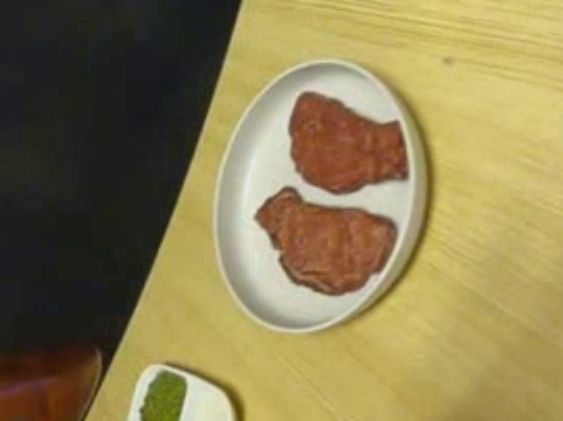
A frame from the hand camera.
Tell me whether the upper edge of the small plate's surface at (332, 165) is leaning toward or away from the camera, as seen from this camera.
away

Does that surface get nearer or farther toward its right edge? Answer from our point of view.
nearer

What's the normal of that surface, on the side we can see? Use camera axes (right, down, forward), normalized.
x=-0.73, y=-0.10, z=-0.68

